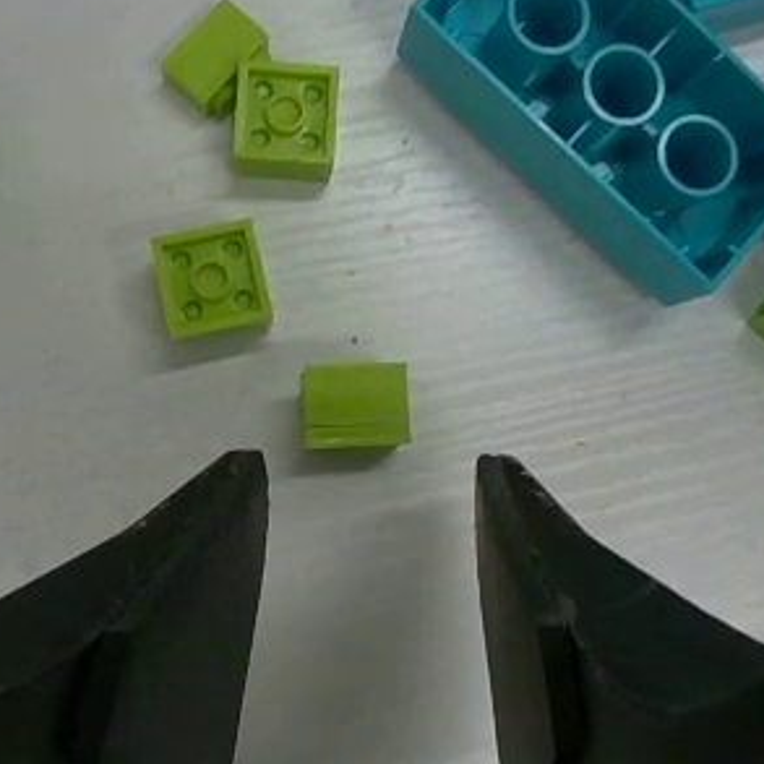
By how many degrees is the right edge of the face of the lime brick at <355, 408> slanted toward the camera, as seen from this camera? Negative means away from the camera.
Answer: 0
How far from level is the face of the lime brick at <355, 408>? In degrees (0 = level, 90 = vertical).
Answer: 4 degrees
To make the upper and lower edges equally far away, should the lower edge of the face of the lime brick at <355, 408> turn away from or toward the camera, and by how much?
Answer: turn it 2 degrees away from the camera
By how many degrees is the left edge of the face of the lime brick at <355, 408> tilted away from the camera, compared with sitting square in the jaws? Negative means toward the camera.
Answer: -4
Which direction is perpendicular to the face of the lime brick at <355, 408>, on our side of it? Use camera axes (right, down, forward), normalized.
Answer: x=0.03, y=-0.05, z=-1.00
